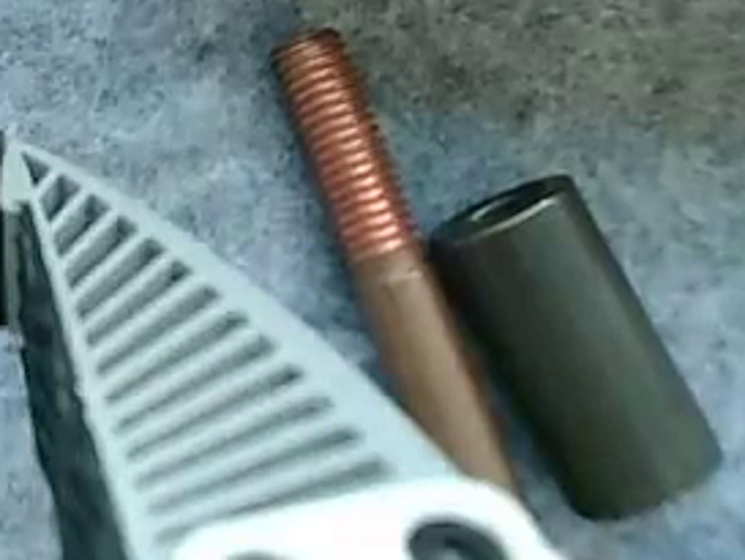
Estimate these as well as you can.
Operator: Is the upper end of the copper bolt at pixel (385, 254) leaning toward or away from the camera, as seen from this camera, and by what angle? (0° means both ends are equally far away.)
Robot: toward the camera by 5 deg
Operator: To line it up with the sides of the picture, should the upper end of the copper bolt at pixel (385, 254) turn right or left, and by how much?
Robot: turn it right by 21 deg
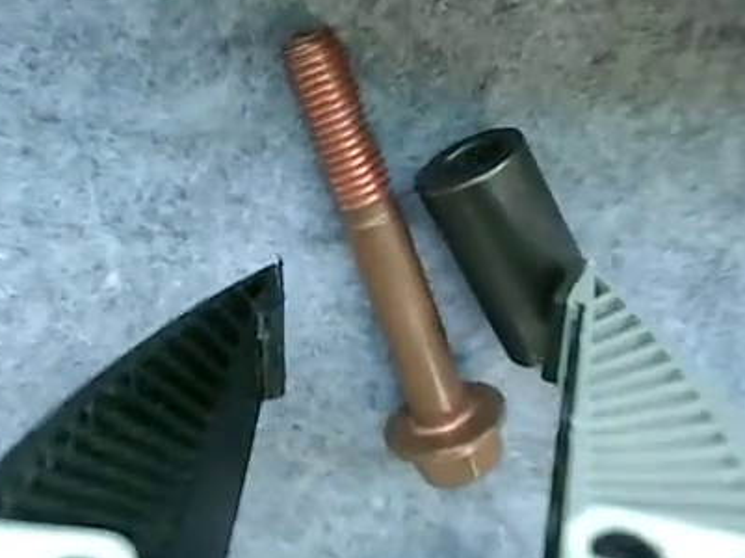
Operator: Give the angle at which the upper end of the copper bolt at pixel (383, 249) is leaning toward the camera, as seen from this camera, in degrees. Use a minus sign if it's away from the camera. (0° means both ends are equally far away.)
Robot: 23
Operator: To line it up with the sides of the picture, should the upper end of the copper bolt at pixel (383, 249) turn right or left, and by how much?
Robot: turn it right by 20 deg
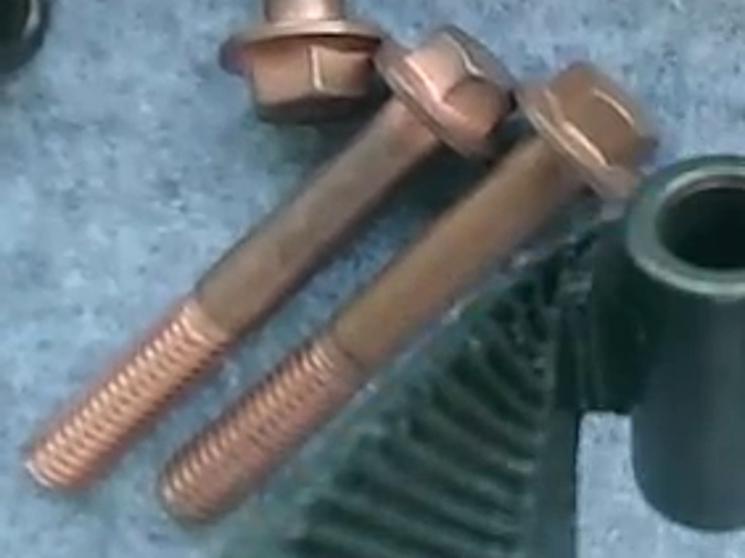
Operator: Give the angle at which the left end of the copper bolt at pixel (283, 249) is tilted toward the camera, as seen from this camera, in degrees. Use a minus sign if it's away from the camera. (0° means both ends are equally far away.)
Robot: -25
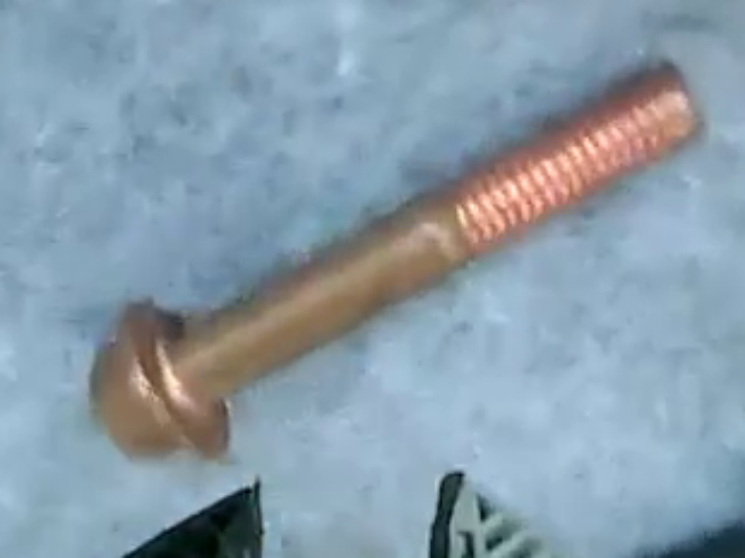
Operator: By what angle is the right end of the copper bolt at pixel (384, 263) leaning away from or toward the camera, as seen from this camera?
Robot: toward the camera by 12 deg
